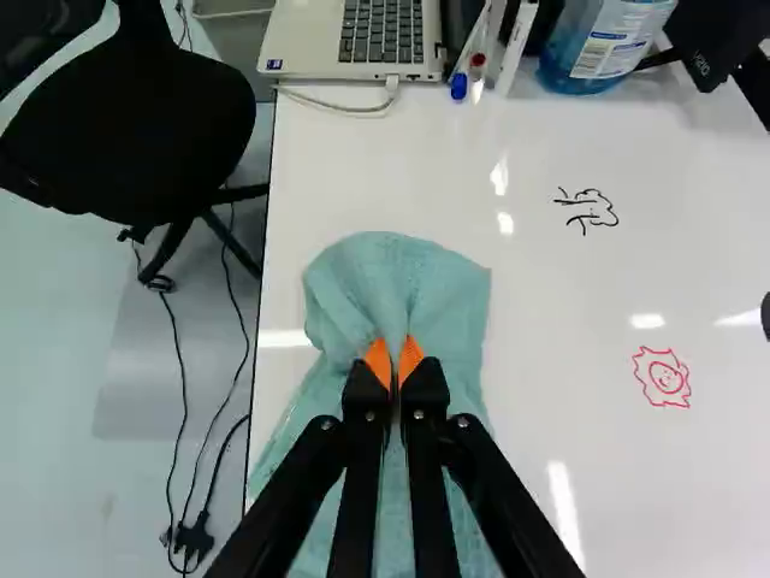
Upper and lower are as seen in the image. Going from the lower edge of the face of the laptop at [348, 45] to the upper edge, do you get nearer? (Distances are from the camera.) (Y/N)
N

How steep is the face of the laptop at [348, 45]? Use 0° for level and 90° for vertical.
2 deg

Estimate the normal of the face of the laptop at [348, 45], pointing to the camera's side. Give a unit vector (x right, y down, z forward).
(-0.03, -0.34, -0.94)

